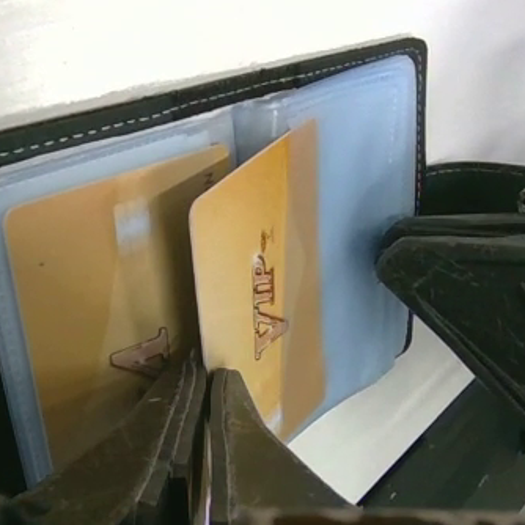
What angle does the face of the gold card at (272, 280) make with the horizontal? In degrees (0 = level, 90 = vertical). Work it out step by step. Normal (right, down, forward): [0.81, 0.19, -0.55]
Up: [0.74, 0.23, -0.63]
Result: 6 degrees
